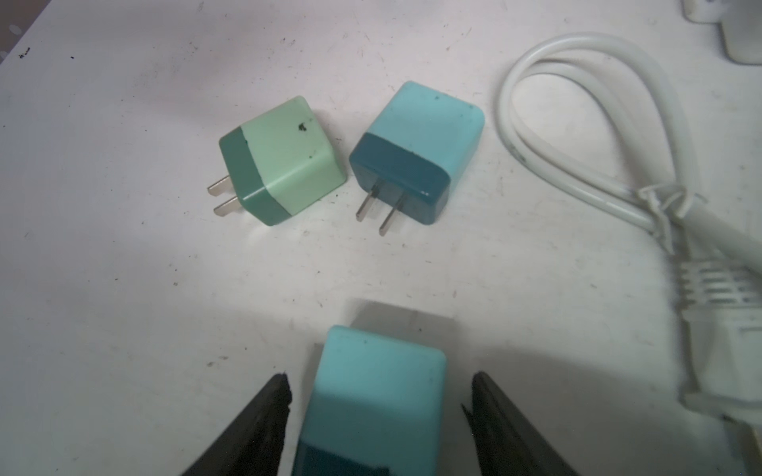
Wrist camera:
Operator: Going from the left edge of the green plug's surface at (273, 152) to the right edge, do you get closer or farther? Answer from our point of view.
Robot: Closer.
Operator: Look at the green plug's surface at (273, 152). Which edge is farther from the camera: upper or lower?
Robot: Upper.
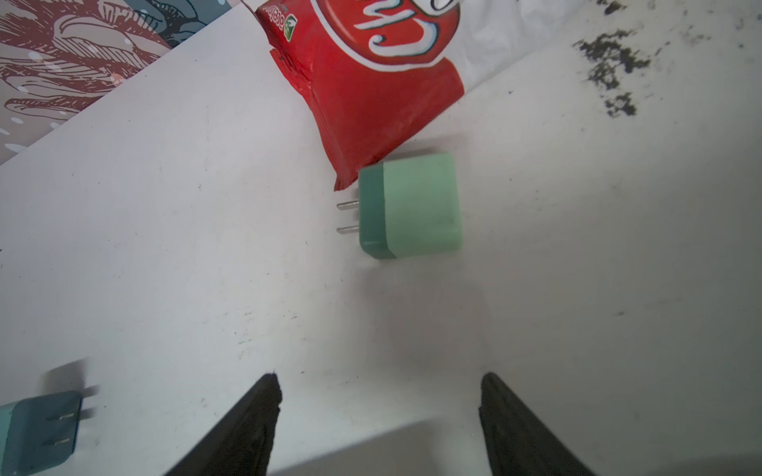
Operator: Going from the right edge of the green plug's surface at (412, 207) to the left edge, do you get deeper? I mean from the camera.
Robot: Yep.
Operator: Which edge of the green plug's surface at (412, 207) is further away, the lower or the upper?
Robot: Upper.
